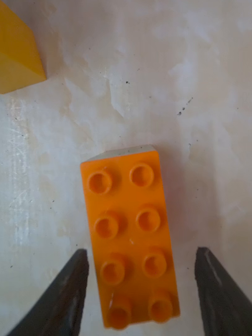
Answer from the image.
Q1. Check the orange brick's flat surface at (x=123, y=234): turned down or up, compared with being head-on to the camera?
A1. down

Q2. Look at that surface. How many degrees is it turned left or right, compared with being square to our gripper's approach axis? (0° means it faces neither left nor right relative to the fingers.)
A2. 4 degrees right

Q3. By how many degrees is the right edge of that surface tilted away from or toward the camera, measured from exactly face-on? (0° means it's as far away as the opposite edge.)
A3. 1 degree toward the camera

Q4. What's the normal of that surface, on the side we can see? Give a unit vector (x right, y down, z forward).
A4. (-0.01, 0.12, -0.99)

